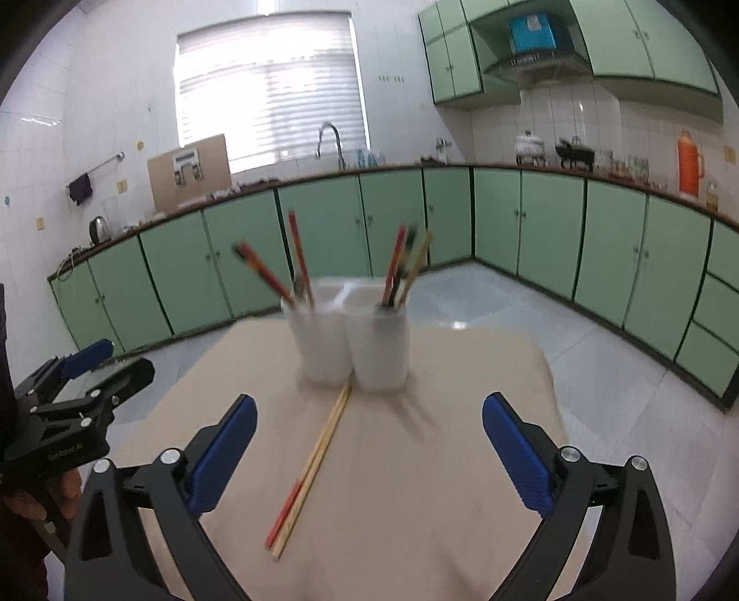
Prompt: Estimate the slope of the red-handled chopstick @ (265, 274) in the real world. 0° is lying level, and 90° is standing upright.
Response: 62 degrees

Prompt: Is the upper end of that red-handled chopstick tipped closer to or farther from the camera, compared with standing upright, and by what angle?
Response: 13 degrees closer to the camera

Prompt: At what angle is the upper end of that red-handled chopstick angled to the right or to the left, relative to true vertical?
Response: 26 degrees to the left

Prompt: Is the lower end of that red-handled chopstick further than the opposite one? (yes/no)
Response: yes

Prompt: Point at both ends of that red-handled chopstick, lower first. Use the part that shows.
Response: (296, 306) and (236, 242)

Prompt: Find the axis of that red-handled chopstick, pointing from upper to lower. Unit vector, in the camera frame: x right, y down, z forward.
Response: [0.41, 0.60, 0.69]

